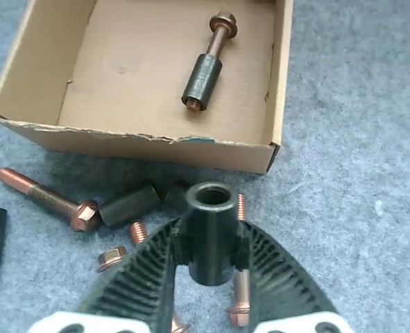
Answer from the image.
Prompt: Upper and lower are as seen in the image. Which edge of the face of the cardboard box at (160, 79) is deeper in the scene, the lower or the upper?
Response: The upper edge.

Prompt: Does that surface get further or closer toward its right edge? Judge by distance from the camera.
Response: Closer.

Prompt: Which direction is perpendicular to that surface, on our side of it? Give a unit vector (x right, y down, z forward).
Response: x=-0.07, y=-0.28, z=-0.96

